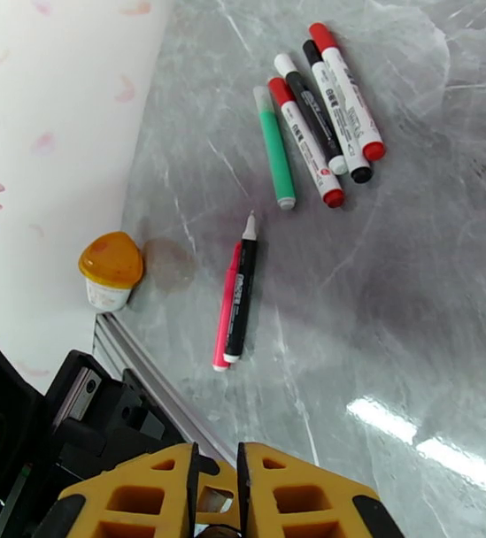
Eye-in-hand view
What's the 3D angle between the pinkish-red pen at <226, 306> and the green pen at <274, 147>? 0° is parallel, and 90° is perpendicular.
24°
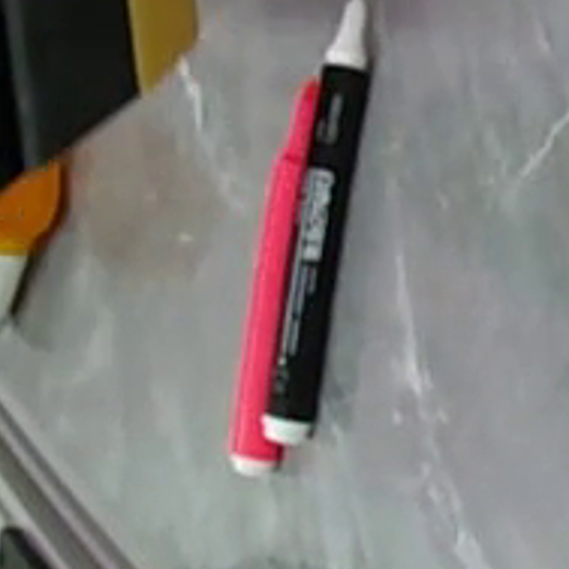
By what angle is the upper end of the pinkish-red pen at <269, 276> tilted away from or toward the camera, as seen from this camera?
toward the camera by 3°
